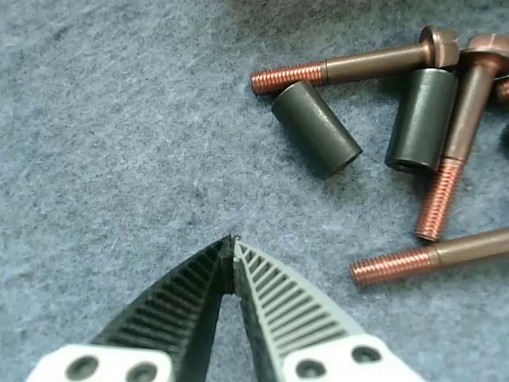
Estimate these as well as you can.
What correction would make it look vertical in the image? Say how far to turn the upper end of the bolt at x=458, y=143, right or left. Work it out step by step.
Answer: Ends: upper x=492, y=34; lower x=426, y=239
Result: turn it left by 18 degrees
